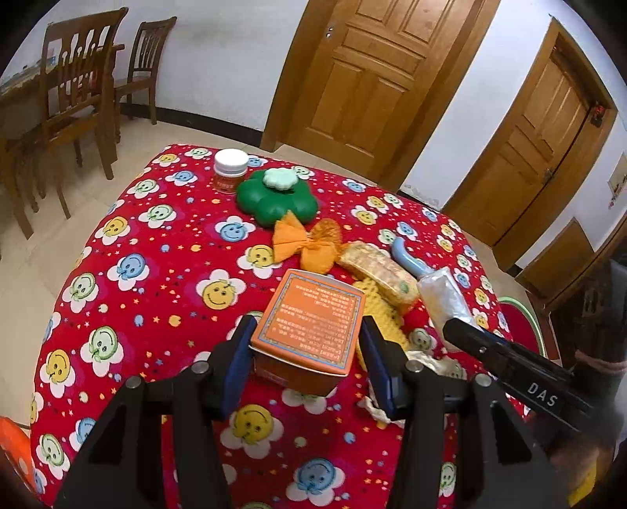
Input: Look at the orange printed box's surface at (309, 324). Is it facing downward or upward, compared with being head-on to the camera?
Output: Upward
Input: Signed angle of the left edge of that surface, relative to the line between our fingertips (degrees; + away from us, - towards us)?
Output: -7
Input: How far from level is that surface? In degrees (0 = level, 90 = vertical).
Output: 10 degrees
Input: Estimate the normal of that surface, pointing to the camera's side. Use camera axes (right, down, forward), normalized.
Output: (0.15, -0.69, -0.70)
